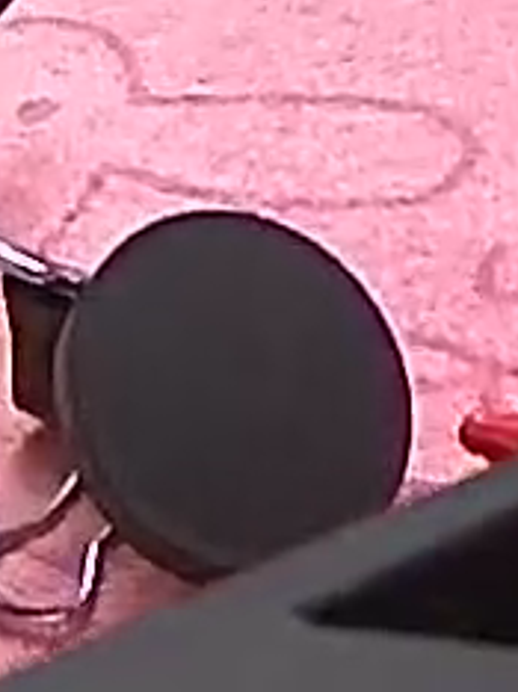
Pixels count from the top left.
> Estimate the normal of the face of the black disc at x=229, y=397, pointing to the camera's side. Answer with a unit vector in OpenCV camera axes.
(0.23, -0.31, -0.92)
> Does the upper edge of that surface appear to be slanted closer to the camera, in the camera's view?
no
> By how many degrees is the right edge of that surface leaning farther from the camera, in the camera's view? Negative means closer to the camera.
13
